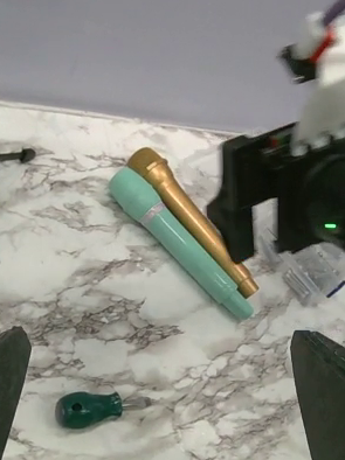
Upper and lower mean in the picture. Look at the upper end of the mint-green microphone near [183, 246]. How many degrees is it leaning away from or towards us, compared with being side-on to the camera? 4 degrees away.
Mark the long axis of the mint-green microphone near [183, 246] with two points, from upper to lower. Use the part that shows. [115, 174] and [249, 317]
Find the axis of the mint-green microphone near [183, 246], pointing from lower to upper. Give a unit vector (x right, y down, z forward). [-0.68, -0.72, 0.11]
